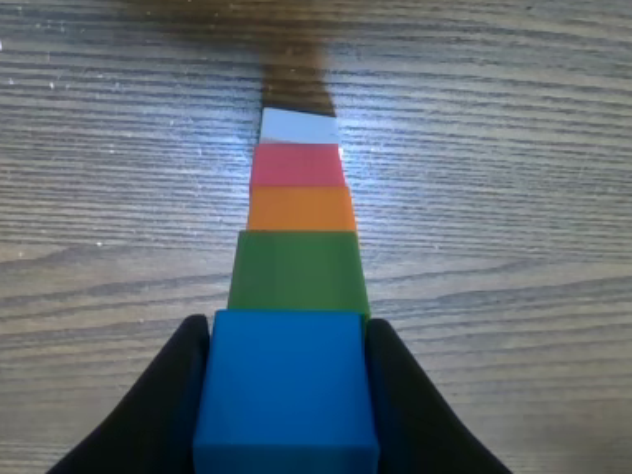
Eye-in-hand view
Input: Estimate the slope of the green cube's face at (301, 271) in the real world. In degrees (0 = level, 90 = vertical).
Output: 84 degrees
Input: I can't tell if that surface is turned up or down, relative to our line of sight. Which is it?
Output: up
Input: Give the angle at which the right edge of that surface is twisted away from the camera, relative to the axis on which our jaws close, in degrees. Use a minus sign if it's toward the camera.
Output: -1
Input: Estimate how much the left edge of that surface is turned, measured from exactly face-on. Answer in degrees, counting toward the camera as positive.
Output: 2
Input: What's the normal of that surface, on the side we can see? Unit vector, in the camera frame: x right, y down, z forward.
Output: [0.04, -0.78, -0.63]
